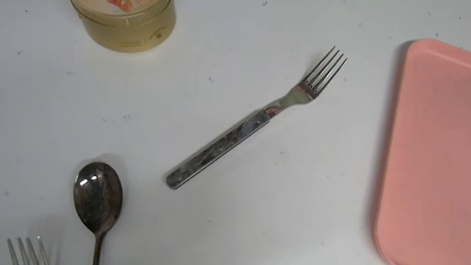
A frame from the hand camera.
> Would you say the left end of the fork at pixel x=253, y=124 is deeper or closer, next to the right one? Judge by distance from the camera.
Closer.
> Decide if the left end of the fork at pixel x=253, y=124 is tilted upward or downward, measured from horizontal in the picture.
Down.
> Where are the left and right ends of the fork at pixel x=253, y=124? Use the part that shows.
x=165, y=183 and x=347, y=61
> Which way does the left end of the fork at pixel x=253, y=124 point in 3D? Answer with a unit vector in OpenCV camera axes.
(-0.78, 0.48, -0.40)
